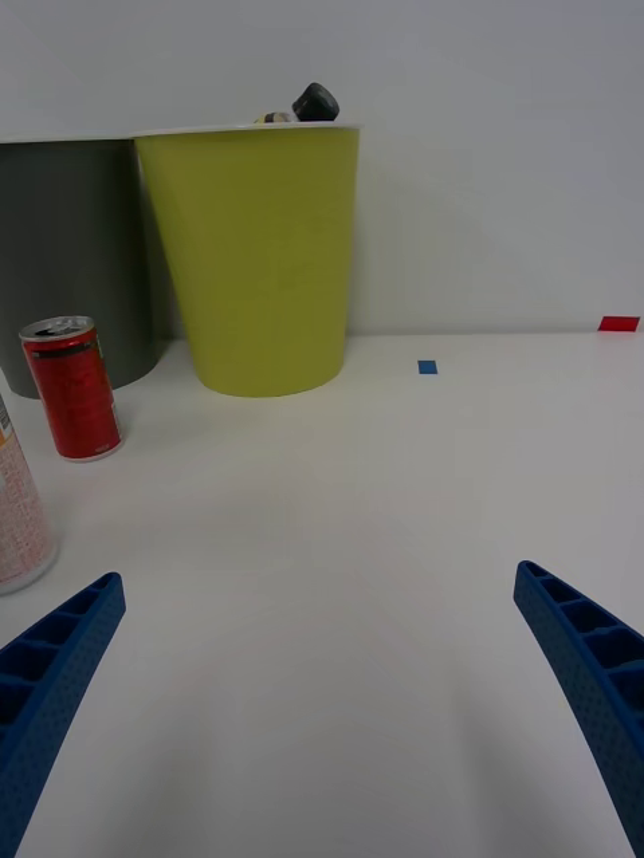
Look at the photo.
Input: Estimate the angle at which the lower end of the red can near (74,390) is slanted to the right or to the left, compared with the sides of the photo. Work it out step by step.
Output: Ends: lower (92,459); upper (56,317)
Result: 14 degrees to the right
